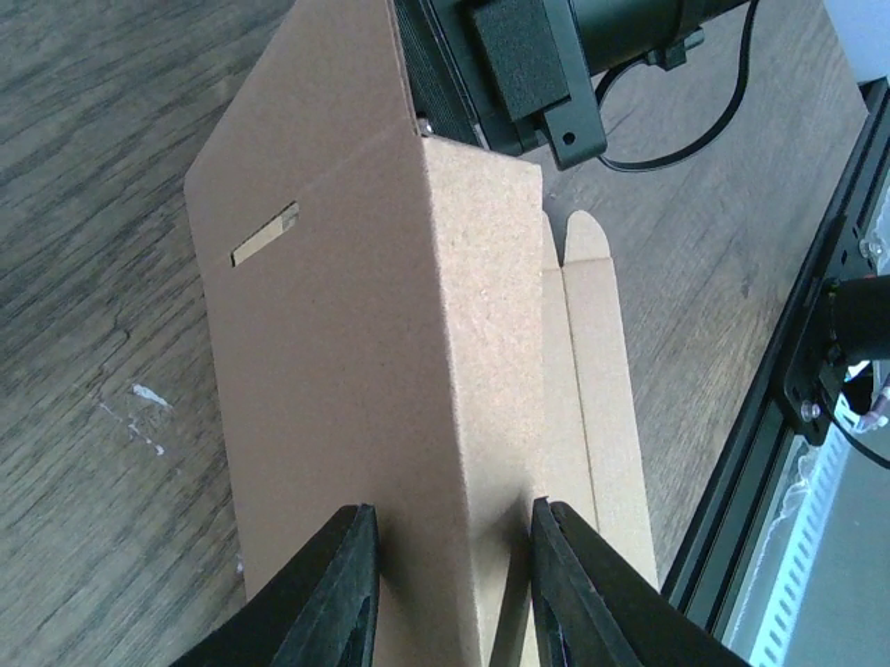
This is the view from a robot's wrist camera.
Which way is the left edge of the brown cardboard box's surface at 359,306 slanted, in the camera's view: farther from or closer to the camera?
Farther from the camera.
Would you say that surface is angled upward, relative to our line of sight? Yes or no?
No.
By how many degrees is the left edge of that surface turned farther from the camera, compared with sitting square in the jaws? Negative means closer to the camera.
51
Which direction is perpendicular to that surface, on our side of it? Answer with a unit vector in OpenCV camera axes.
[-0.79, 0.11, -0.61]
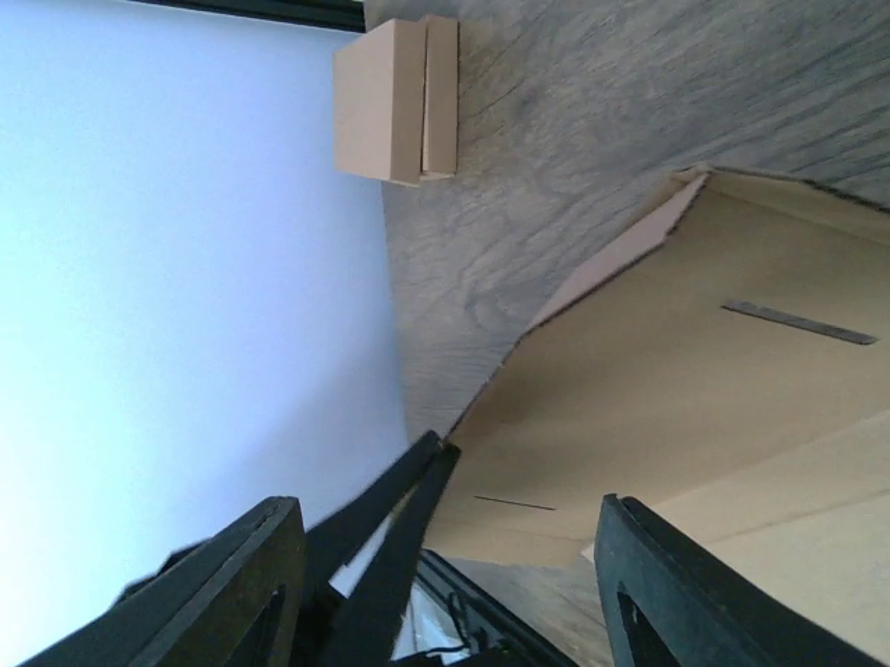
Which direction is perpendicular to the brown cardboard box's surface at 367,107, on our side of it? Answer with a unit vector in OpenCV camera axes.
[-0.90, 0.09, -0.43]
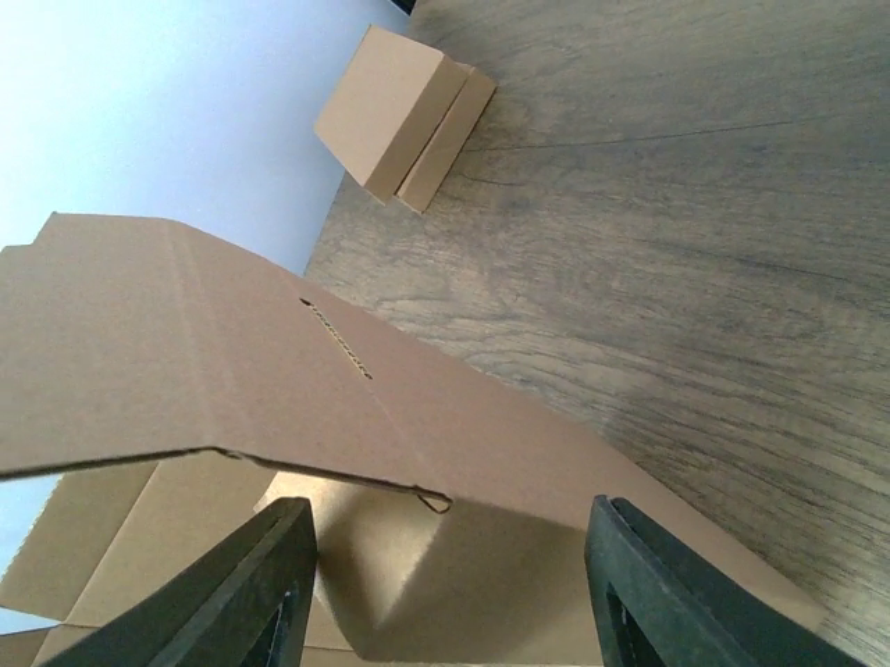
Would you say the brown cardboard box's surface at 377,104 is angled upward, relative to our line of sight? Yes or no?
Yes.
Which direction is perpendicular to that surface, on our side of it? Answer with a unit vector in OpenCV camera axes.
[-0.72, -0.30, -0.62]
